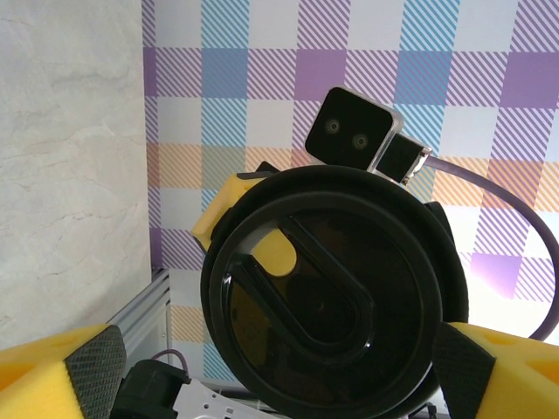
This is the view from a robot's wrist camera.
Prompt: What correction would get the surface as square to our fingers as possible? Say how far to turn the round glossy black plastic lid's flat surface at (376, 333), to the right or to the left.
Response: Turn it 21 deg right.

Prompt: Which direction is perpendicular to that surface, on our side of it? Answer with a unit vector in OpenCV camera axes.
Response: (-0.30, -0.03, -0.95)

